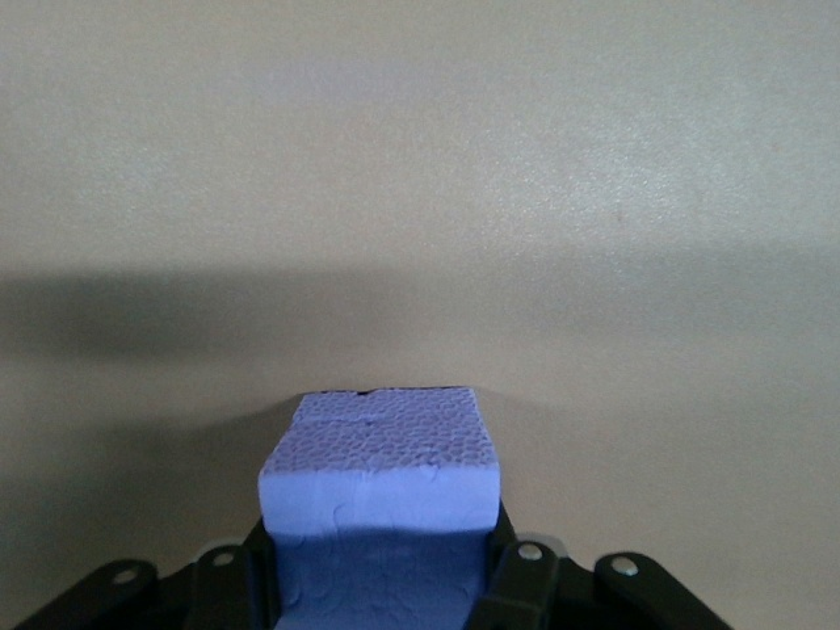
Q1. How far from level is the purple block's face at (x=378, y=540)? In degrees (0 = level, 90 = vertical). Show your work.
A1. Normal (right, down, forward): x=0.05, y=0.10, z=-0.99
Up: x=0.04, y=0.13, z=-0.99
Result: 2°

